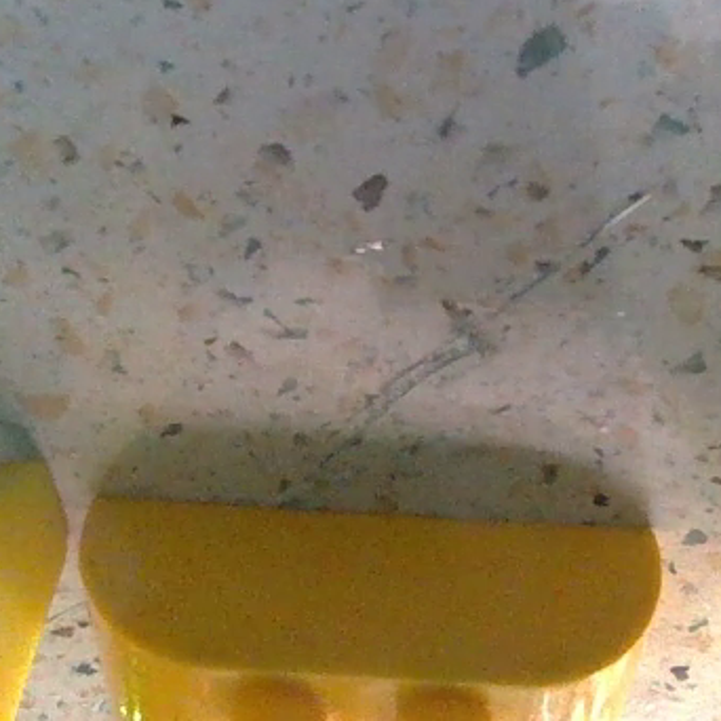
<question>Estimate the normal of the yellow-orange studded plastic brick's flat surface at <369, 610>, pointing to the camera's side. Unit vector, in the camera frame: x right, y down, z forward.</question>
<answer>x=0.03, y=-0.74, z=-0.67</answer>
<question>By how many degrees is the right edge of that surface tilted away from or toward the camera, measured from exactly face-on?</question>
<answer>away by 2°</answer>
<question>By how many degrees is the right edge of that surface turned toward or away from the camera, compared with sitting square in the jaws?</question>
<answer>away by 4°</answer>
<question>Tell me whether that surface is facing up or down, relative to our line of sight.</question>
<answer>up</answer>
